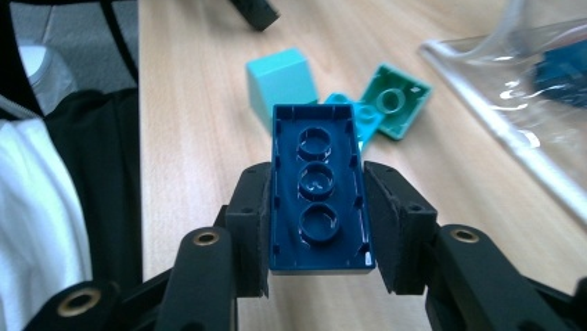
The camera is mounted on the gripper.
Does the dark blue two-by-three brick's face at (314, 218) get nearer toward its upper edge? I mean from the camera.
no

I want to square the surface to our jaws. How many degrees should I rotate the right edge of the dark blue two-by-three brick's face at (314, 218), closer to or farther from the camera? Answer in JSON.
{"turn": "farther", "degrees": 2}

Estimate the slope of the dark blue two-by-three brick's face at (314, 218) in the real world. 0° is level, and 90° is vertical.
6°

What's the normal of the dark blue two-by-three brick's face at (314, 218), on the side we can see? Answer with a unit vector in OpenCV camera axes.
[-0.02, -0.49, -0.87]

